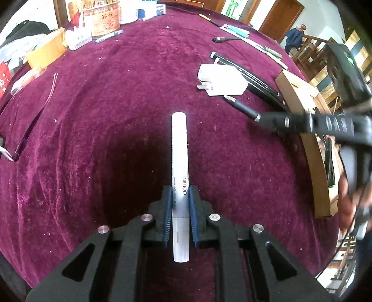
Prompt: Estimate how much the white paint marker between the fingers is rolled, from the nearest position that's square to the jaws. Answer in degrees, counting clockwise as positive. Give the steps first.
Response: Ends: upper column 179, row 112; lower column 180, row 262
Axis, lower to upper (right, down, forward): (-0.03, -0.92, 0.39)
Fingers: (-0.06, -0.25, 0.97)
Result: -1

